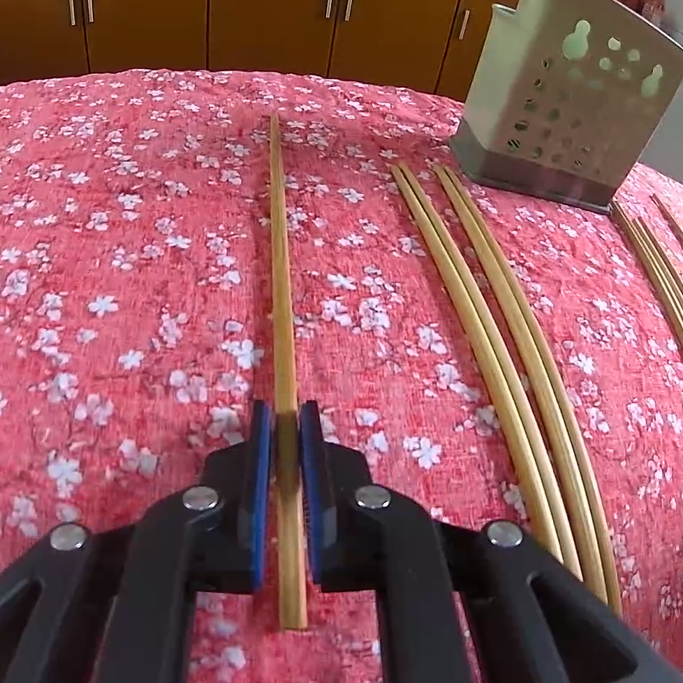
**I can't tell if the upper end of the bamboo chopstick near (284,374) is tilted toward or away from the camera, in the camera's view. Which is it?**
away

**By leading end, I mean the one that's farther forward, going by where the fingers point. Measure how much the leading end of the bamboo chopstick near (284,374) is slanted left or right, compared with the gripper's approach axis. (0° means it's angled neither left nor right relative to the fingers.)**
left by 2°

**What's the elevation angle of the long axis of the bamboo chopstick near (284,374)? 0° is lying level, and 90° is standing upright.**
0°

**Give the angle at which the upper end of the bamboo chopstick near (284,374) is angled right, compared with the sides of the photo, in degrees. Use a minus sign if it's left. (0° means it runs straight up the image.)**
-2

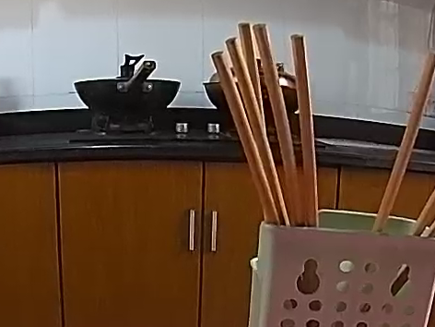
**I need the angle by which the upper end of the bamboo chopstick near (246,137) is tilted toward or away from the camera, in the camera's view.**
toward by 27°

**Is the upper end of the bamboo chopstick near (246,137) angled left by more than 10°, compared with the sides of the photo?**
yes

